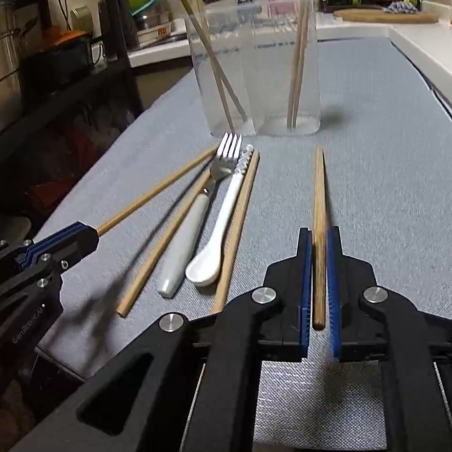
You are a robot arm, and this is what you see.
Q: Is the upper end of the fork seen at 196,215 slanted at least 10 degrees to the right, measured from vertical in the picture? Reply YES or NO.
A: YES
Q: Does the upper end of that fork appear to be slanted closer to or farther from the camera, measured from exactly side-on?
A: Farther.
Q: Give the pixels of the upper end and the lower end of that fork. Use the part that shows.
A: 237,135 and 161,296
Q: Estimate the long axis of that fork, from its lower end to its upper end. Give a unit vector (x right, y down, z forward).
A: [0.26, -0.69, 0.67]
